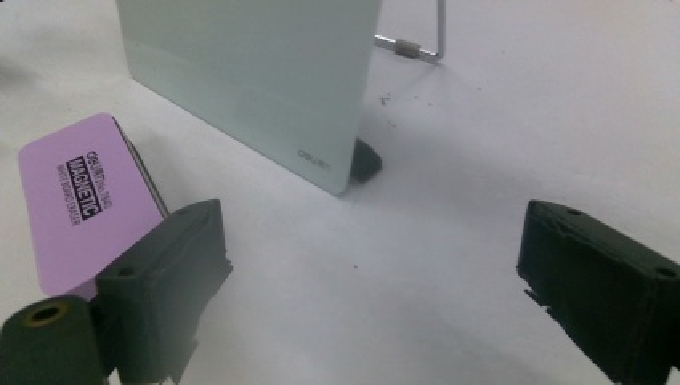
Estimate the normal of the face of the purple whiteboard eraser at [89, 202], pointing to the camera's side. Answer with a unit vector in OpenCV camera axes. [-0.08, -0.61, -0.79]
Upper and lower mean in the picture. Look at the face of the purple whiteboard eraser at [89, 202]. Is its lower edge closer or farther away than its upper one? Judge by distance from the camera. Closer.
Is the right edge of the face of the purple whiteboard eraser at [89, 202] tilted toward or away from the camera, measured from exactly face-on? Toward the camera.
